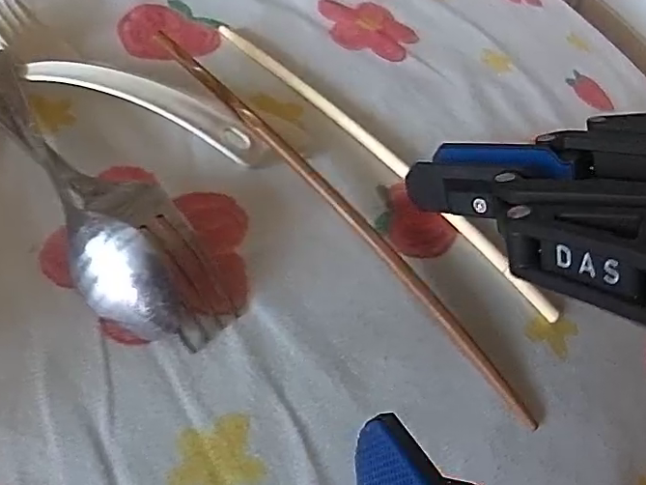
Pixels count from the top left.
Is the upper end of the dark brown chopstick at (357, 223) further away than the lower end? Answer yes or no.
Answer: Yes.
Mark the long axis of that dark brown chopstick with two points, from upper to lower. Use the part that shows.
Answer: (156, 35) and (535, 429)
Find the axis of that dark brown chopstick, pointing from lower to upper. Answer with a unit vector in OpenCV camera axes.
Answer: (-0.65, -0.69, 0.32)
